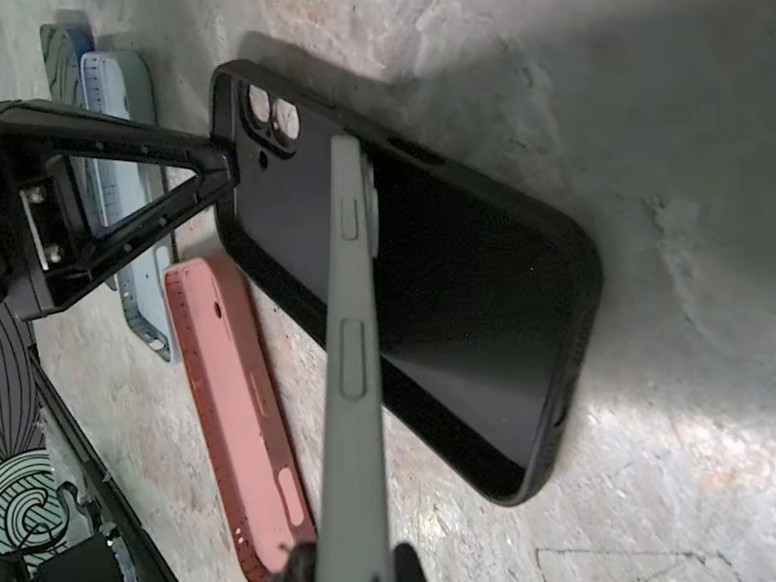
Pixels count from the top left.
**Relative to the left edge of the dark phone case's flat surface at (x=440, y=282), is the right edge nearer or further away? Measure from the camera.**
Nearer

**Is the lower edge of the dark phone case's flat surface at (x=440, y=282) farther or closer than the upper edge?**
Farther

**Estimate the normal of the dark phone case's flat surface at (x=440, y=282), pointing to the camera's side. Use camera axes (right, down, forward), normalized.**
[-0.76, 0.29, -0.59]

